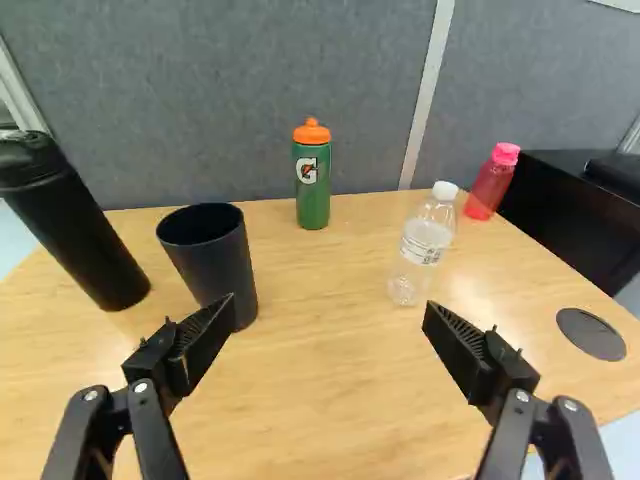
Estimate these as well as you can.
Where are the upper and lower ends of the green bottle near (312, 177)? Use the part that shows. (311, 117) and (313, 229)
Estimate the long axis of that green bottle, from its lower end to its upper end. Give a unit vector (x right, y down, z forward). [0.00, -0.81, -0.59]
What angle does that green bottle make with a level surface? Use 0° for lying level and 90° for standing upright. 89°.
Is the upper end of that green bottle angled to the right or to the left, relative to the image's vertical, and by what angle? Left by 1°.
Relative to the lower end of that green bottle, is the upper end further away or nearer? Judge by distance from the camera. Nearer.
